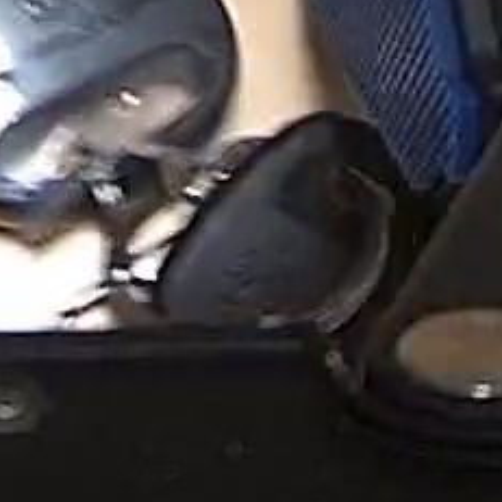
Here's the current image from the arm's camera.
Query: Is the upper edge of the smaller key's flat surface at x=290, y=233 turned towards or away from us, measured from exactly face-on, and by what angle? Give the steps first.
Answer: Normal (right, down, forward): x=0.50, y=0.01, z=-0.87
Result: 0°.
